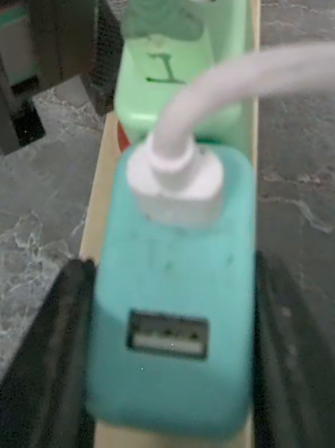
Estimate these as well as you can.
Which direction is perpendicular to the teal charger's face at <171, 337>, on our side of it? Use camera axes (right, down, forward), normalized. (-0.11, 0.00, -0.99)
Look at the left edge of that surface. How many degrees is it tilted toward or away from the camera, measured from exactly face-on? Away by 6°.
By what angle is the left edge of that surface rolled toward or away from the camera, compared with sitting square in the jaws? Away by 6°.
